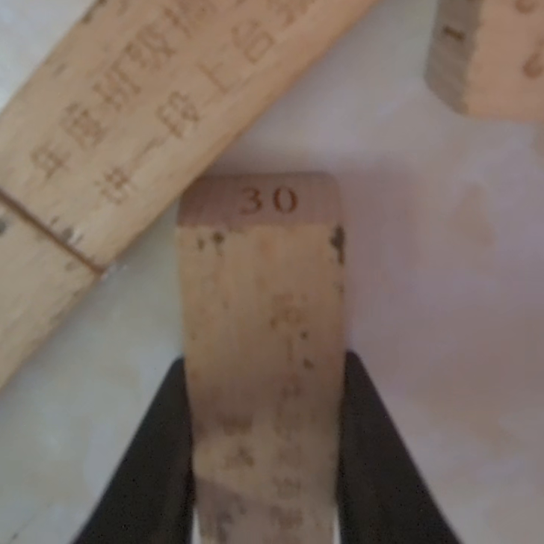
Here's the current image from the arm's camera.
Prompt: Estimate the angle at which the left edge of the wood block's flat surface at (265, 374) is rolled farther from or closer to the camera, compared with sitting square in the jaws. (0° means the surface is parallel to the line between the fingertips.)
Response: 1 degree closer to the camera.

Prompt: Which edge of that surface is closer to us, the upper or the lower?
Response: The upper edge.

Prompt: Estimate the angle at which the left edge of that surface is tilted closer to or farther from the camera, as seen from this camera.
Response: 2 degrees closer to the camera.

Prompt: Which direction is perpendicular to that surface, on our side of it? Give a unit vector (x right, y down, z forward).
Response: [0.04, 0.55, -0.83]

